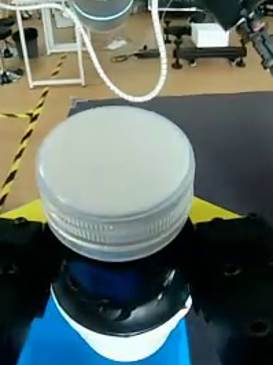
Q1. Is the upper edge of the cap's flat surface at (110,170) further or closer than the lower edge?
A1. Further

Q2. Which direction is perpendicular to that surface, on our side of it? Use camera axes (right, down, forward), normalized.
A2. x=0.01, y=-0.53, z=-0.85

